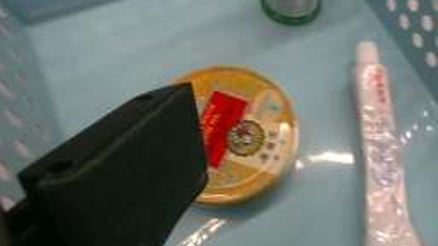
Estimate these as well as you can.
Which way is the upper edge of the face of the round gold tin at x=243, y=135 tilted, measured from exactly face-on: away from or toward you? Away from me
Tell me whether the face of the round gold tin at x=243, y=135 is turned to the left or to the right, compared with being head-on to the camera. To the left
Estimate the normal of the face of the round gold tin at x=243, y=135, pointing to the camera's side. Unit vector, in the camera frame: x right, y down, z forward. x=-0.19, y=-0.37, z=-0.91
